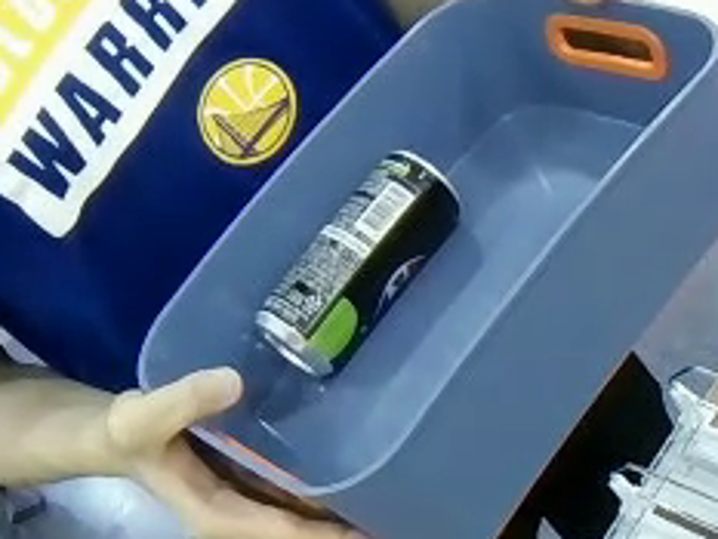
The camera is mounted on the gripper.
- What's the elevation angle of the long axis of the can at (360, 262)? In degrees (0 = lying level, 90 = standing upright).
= 1 degree.
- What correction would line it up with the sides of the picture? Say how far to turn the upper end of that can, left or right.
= Turn it 39 degrees left.
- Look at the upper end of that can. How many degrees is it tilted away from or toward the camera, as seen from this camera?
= 12 degrees away.
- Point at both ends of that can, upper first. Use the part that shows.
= (437, 169) and (285, 358)
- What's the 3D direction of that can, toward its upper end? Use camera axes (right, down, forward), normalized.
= (0.61, -0.77, 0.20)
